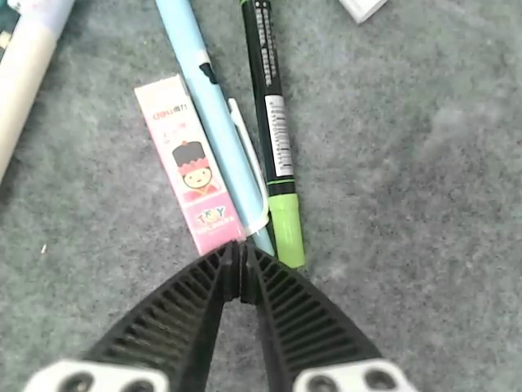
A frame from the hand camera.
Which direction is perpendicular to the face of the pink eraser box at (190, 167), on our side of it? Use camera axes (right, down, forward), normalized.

x=0.11, y=-0.06, z=-0.99

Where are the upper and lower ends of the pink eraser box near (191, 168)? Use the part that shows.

(156, 81) and (223, 248)

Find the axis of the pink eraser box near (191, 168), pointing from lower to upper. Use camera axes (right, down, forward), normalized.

x=-0.38, y=-0.93, z=0.02

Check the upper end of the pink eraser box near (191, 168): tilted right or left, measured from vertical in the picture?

left

